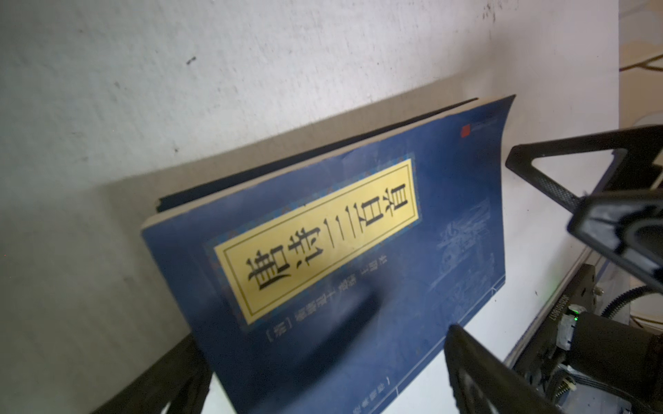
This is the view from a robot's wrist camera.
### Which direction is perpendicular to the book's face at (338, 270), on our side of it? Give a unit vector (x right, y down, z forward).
(0.49, 0.14, -0.86)

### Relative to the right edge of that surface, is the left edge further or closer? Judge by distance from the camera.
closer

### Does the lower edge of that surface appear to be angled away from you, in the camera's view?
yes

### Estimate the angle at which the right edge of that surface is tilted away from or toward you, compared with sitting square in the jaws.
29° away from me

